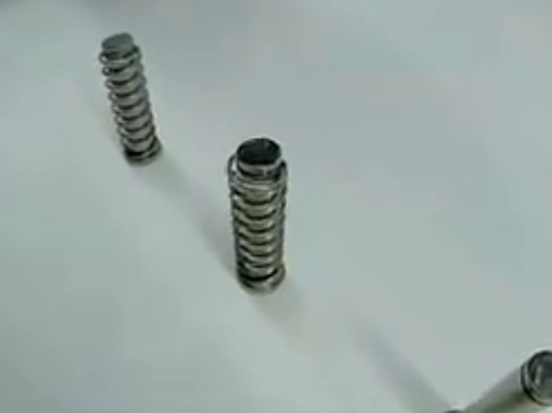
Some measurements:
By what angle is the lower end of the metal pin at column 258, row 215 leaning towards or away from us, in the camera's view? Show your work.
Ends: lower column 259, row 291; upper column 257, row 139
Axis, upper to lower (right, down, forward): (-0.02, 0.67, 0.74)
Result: away from us by 51 degrees
